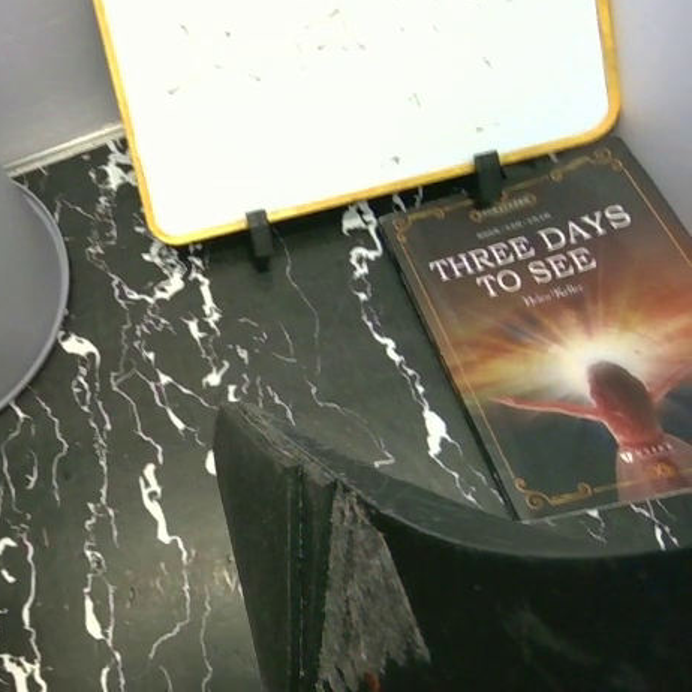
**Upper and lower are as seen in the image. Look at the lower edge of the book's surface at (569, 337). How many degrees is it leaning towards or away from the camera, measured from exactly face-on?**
21° towards

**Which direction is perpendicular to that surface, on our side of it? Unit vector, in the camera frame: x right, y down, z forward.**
(0.04, -0.34, -0.94)

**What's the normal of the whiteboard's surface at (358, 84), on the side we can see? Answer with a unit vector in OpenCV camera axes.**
(0.23, 0.20, -0.95)

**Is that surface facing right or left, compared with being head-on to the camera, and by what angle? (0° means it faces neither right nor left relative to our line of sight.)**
14° right

